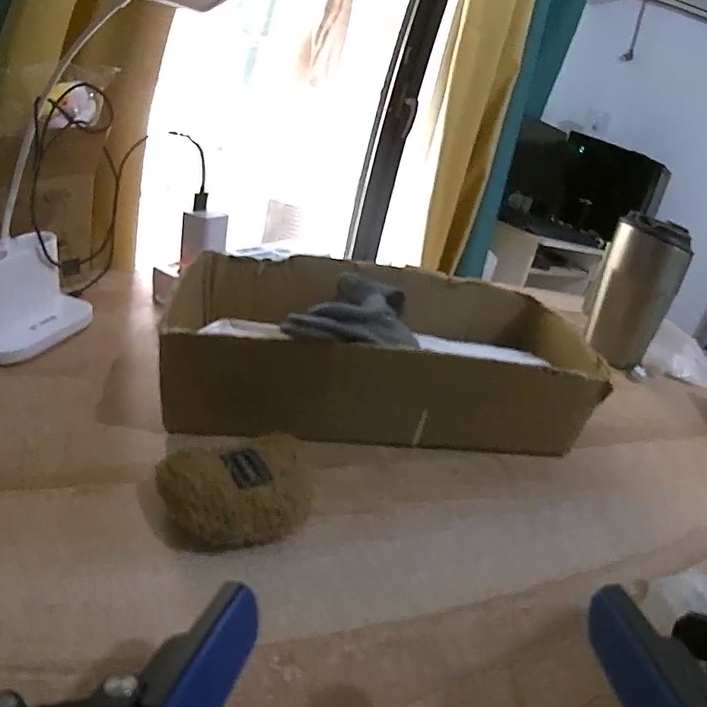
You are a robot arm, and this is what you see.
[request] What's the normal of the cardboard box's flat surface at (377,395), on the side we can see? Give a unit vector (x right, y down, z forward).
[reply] (0.06, 0.61, -0.79)
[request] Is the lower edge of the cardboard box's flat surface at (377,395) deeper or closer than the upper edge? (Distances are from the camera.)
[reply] deeper
